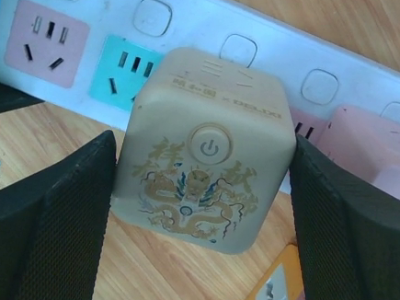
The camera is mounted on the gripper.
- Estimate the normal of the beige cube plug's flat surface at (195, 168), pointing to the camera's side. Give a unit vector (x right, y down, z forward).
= (-0.05, 0.42, -0.91)
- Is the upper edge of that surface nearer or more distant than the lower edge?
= Nearer.
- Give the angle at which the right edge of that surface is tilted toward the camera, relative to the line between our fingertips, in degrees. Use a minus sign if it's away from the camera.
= 0
